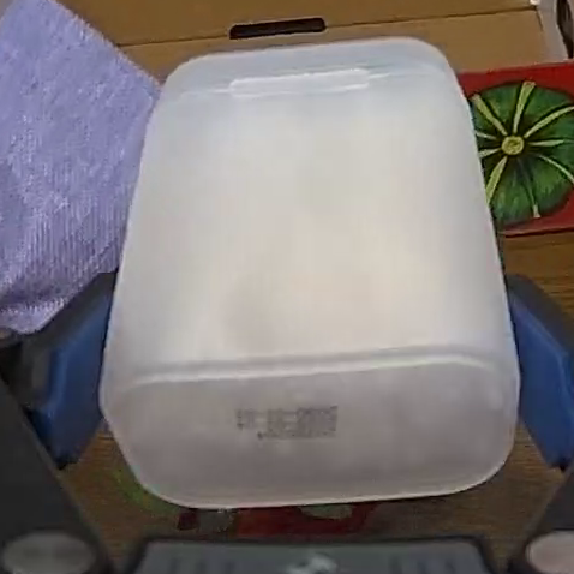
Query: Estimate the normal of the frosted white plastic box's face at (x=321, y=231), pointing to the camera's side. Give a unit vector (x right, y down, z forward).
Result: [-0.12, -0.67, -0.73]
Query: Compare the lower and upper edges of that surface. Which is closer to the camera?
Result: Lower
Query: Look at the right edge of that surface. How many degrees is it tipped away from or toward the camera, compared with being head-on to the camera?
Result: 8° toward
